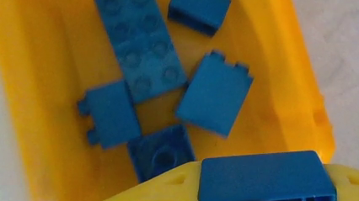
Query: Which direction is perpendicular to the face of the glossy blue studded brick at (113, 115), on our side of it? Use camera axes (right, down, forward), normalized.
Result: x=0.04, y=0.02, z=-1.00
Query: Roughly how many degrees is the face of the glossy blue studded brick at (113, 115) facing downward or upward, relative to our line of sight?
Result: 3 deg down
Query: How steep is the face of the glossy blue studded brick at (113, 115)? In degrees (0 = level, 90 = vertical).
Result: 2 deg
